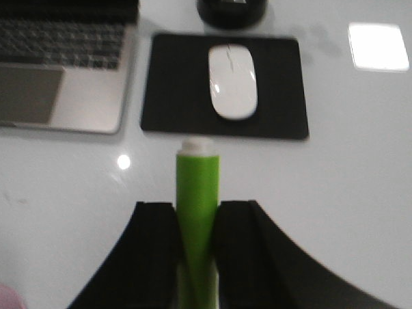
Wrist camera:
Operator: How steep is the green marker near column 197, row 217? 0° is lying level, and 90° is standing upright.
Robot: 33 degrees.
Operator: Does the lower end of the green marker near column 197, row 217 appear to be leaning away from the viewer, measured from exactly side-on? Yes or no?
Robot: Yes.
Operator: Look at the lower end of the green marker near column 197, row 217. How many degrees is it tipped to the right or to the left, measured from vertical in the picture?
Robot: To the right by 1 degree.
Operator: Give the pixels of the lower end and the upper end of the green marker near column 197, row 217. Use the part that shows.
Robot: column 198, row 308 and column 196, row 137
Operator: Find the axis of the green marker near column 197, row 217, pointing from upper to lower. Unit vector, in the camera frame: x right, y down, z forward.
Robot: [0.01, 0.99, 0.12]
